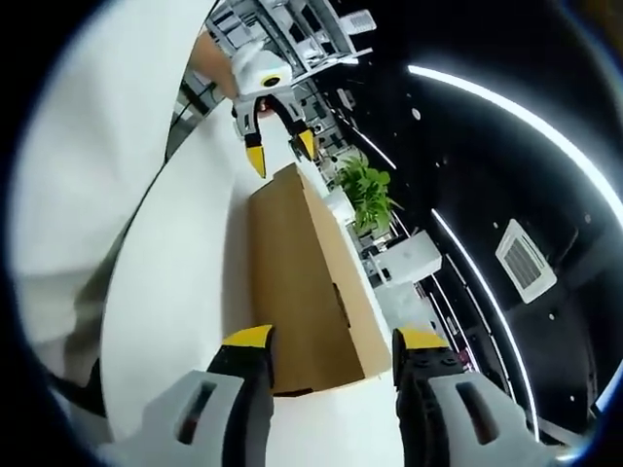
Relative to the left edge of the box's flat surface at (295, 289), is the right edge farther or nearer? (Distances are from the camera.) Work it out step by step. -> Normal (right, down, forward): x=-0.54, y=-0.49, z=-0.69
Result: Nearer
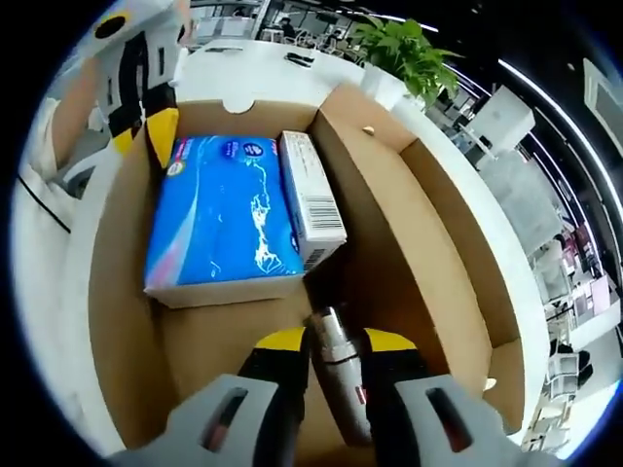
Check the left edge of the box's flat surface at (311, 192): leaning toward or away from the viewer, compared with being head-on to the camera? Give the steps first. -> Normal (right, down, forward): x=0.25, y=-0.52, z=-0.82
Result: Toward
